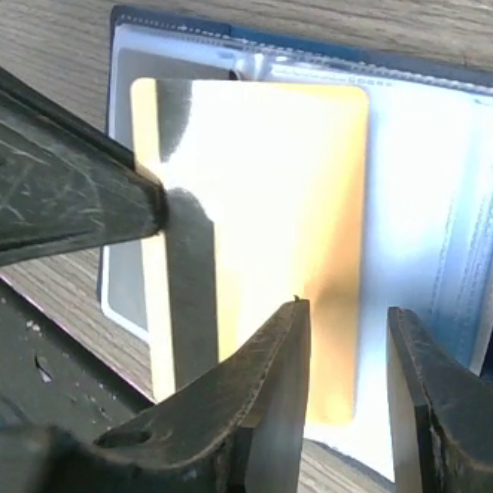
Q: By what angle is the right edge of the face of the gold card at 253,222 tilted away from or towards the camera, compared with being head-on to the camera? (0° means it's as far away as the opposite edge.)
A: 22 deg towards the camera
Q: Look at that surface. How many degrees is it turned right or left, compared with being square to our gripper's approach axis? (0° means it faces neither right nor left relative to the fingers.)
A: 15 deg left
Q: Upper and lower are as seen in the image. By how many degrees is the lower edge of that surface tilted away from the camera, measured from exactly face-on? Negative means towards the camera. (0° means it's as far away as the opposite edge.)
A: 13
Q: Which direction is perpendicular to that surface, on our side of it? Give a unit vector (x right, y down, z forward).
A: [-0.37, 0.24, -0.90]
